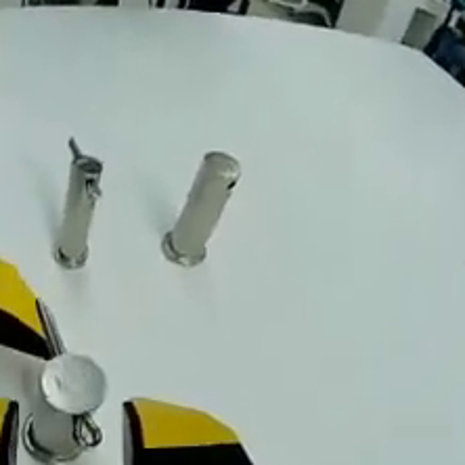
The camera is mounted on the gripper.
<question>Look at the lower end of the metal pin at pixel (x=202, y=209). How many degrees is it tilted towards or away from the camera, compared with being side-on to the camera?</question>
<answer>away from the camera by 40°</answer>
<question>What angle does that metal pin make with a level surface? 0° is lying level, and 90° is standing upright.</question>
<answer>88°</answer>
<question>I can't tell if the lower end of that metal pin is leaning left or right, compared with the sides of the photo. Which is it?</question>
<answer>left</answer>
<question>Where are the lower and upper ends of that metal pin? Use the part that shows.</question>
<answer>(x=177, y=263) and (x=226, y=154)</answer>
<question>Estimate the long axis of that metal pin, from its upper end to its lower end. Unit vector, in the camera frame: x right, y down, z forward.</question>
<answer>(-0.37, 0.67, 0.64)</answer>
